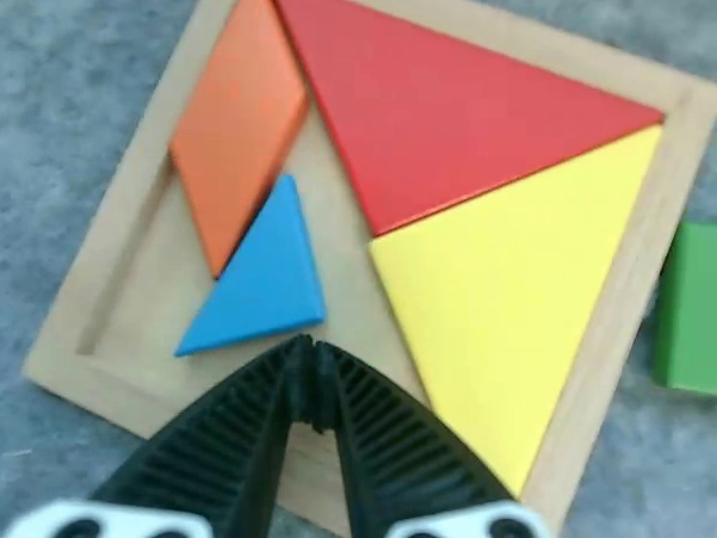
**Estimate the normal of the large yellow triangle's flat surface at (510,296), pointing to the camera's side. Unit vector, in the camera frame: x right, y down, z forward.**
(-0.04, -0.08, -1.00)

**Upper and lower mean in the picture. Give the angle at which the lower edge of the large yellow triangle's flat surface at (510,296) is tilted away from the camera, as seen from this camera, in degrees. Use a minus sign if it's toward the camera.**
-2

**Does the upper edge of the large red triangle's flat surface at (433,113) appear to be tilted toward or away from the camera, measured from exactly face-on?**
away

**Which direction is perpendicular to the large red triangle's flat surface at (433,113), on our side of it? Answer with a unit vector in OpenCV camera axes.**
(-0.06, -0.11, -0.99)

